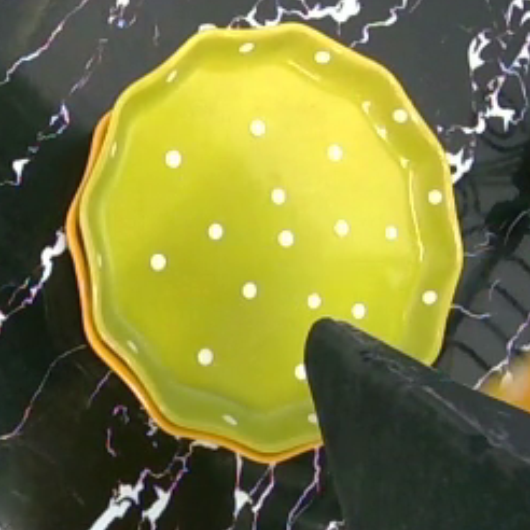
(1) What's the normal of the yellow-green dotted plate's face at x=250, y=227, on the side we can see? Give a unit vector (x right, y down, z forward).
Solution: [0.48, -0.01, -0.88]
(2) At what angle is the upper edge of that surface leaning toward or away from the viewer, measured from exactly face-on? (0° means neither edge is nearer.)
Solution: 3 deg away
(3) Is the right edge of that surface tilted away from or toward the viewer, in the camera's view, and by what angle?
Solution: 28 deg away
